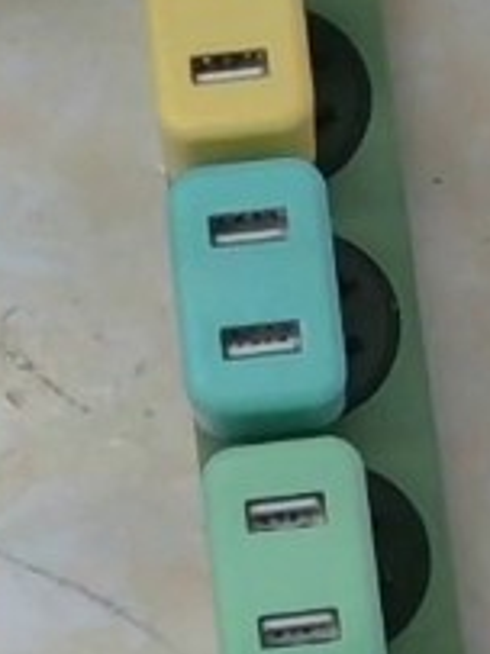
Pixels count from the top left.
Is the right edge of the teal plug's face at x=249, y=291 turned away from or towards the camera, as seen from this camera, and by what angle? 3 degrees towards the camera
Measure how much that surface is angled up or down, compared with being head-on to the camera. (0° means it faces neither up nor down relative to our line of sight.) 11 degrees up
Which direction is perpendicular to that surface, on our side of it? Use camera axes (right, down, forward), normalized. (-0.05, -0.16, -0.99)
